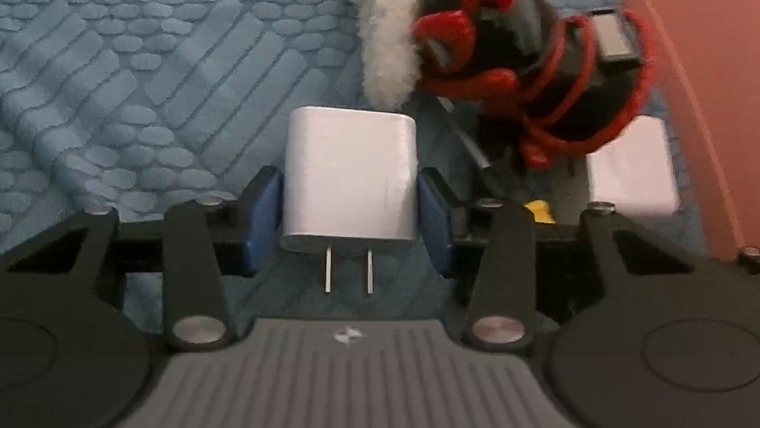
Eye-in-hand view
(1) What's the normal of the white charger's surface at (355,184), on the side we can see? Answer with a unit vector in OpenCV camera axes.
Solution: (0.20, -0.24, -0.95)
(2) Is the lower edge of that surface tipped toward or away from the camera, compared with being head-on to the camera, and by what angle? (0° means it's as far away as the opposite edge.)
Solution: 17° toward.
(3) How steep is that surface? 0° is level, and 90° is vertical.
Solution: 5°.
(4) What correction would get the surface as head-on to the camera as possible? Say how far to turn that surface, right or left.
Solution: Turn it 10° left.
